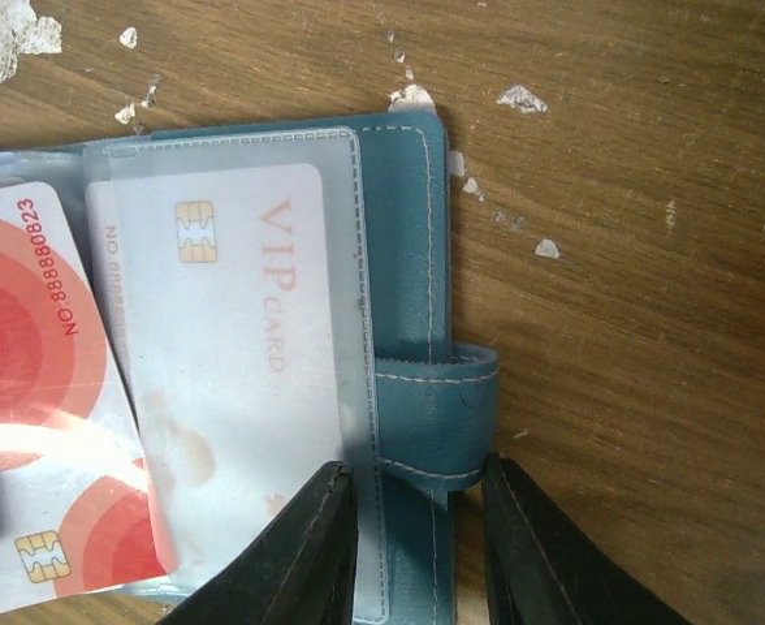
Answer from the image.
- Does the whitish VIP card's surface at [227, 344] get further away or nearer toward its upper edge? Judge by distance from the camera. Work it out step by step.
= Normal (right, down, forward): (-0.33, 0.17, -0.93)
Result: Nearer.
